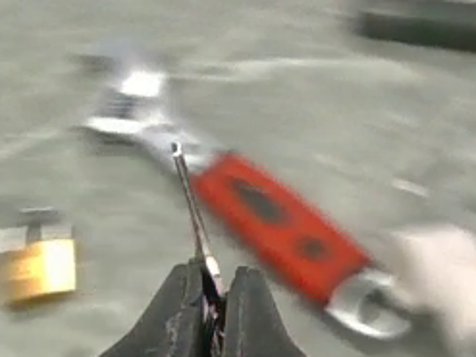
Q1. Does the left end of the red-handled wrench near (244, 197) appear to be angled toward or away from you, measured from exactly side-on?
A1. away

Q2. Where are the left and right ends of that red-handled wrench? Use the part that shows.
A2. (84, 60) and (404, 334)

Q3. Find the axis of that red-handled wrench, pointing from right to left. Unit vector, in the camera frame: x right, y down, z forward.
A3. (-0.64, -0.54, 0.55)

